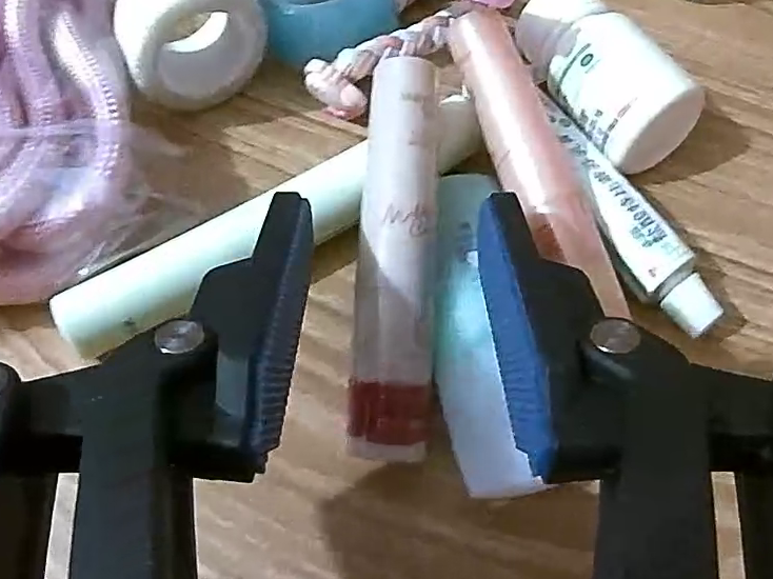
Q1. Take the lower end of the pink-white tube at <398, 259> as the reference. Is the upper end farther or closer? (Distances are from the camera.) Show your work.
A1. Ends: upper <407, 55>; lower <387, 461>
Axis, lower to upper (right, down, forward): (0.05, -0.97, 0.22)
Result: Farther

